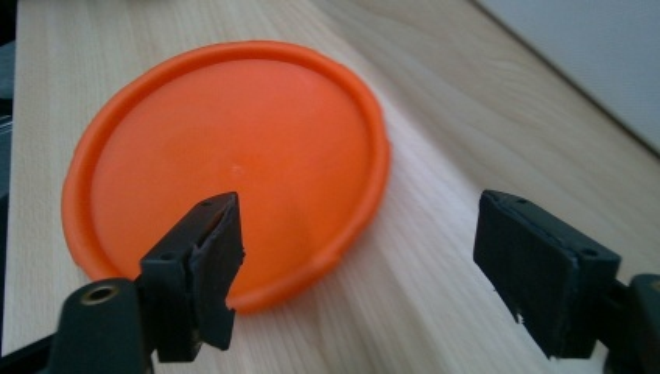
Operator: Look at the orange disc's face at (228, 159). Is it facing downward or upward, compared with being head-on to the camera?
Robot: Upward.
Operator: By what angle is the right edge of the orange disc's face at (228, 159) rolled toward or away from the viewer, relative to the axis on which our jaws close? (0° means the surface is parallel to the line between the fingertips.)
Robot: Toward the viewer by 5°.
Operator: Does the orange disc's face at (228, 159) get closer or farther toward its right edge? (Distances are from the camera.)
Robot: Closer.
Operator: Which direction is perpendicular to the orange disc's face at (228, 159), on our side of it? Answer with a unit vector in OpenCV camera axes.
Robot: x=-0.08, y=-0.47, z=-0.88
